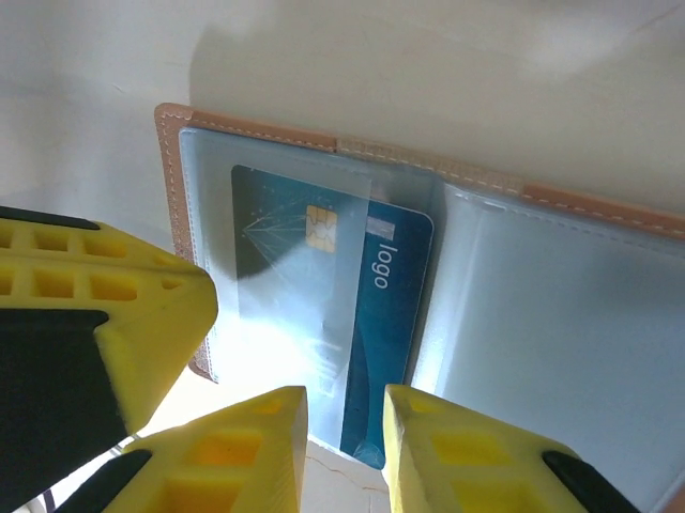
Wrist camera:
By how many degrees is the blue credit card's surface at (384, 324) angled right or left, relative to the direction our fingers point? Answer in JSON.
{"direction": "left", "degrees": 30}
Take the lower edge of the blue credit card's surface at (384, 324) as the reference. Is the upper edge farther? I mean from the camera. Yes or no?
no
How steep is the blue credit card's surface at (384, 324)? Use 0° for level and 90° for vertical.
2°
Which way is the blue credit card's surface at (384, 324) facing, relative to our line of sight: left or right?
left
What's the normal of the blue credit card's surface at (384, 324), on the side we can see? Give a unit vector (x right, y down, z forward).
[-0.50, 0.36, -0.79]
